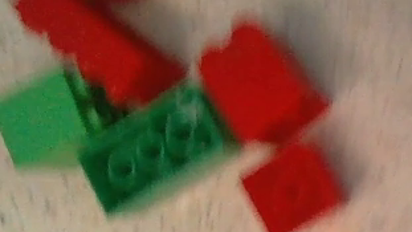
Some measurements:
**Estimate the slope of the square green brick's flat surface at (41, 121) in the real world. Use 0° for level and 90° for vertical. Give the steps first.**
Normal (right, down, forward): x=-0.51, y=-0.10, z=-0.85
Up: x=-0.52, y=-0.10, z=-0.85
Result: 1 degree.

